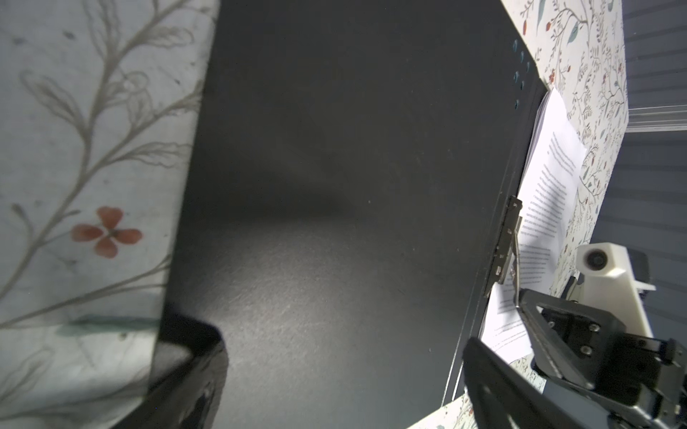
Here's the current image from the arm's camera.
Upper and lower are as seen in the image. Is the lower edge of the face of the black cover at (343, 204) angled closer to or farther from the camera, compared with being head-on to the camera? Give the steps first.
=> Normal (right, down, forward): [0.57, 0.20, -0.80]
Result: farther from the camera
